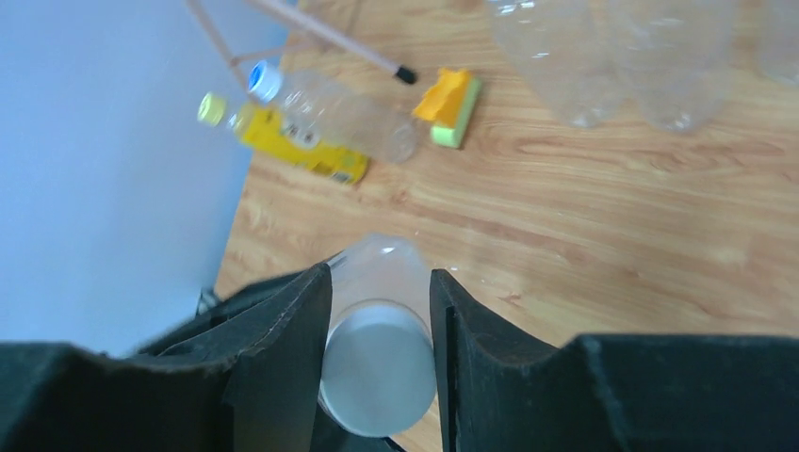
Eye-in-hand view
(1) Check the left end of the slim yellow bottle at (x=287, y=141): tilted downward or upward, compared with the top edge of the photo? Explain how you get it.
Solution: Ends: left (x=200, y=104); right (x=364, y=174)
Result: Up
